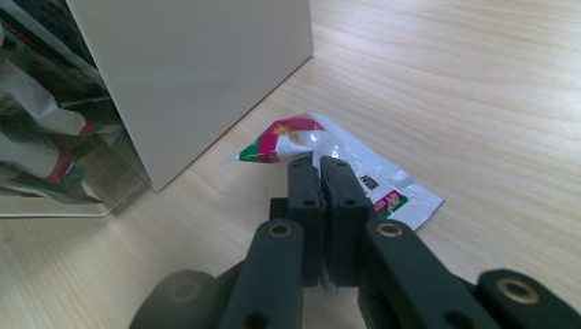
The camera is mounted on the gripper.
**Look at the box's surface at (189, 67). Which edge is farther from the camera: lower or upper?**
lower

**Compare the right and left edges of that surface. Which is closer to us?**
left

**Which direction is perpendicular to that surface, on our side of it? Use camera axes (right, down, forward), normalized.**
(0.74, 0.48, -0.47)

